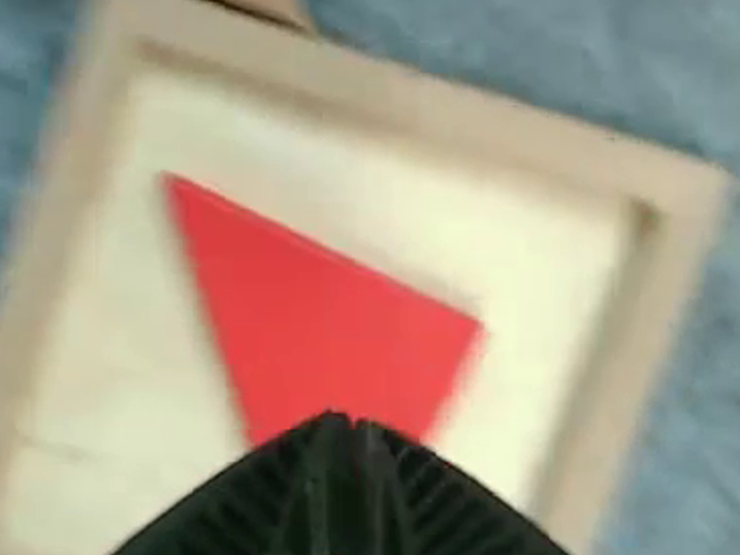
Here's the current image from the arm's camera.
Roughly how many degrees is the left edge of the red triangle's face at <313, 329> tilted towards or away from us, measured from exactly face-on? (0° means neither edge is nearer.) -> Away from us by 9°.
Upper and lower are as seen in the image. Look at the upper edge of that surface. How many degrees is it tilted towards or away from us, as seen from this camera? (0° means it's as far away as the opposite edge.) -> Towards us by 6°.
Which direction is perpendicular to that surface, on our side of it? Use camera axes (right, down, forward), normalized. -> [-0.10, 0.06, -0.99]
